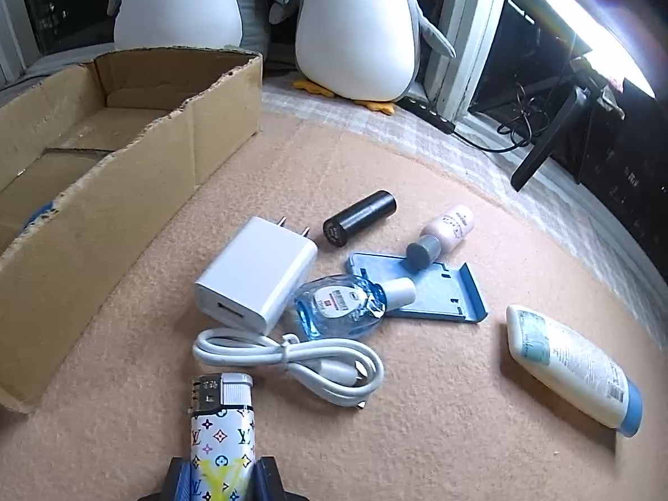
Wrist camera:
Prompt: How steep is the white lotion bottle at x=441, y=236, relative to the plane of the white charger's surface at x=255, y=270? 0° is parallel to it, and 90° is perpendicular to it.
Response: 2°

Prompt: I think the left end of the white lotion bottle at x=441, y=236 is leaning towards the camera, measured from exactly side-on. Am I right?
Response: Yep

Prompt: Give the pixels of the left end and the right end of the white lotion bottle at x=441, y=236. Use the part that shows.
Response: x=410, y=263 and x=471, y=210

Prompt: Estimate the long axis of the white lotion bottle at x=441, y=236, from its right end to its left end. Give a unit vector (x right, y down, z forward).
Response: (-0.66, 0.46, -0.59)

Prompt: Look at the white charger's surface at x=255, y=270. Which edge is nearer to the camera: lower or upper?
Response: Lower

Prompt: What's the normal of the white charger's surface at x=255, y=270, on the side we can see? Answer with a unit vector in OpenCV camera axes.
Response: (0.25, -0.65, -0.72)

